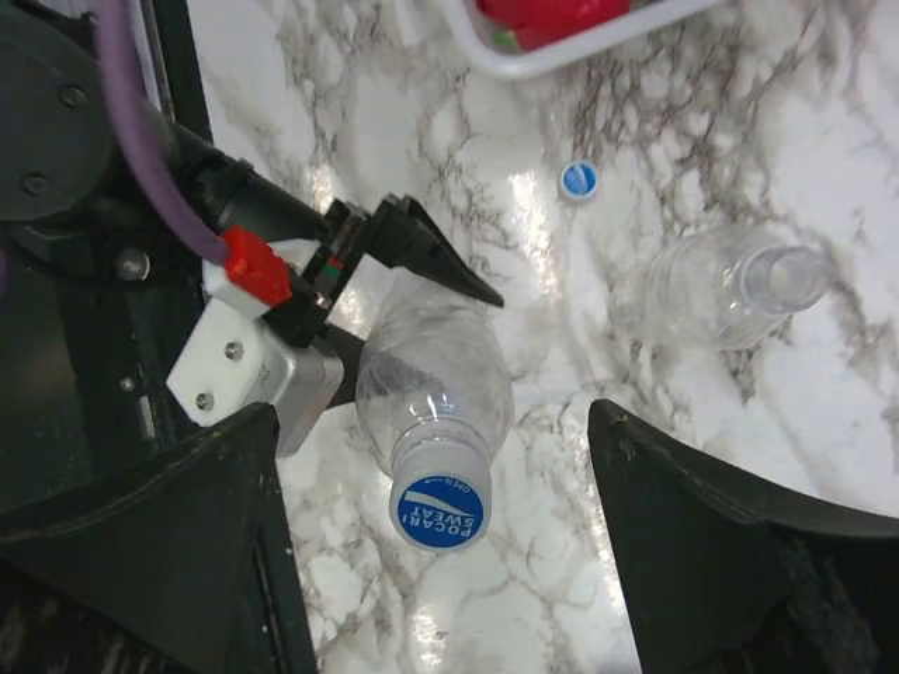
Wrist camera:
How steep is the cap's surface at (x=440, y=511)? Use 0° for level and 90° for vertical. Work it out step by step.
Normal (right, down, forward): (-0.02, 0.31, -0.95)
Up: (-0.10, 0.01, -0.99)
Result: 18°

